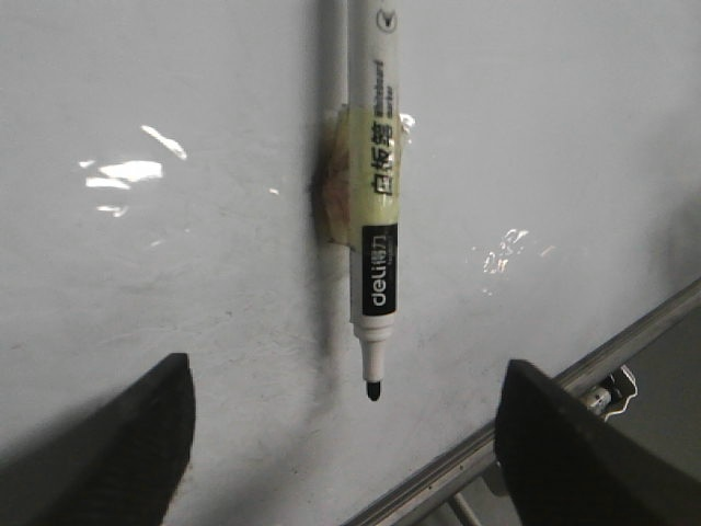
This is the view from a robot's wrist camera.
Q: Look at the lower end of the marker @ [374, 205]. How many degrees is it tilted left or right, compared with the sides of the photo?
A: 0°
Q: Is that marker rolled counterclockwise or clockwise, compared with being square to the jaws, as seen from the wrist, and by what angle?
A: counterclockwise by 3°
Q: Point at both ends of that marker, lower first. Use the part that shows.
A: [375, 400] and [373, 0]
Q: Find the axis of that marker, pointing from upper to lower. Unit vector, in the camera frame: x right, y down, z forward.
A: x=0.01, y=0.98, z=0.22
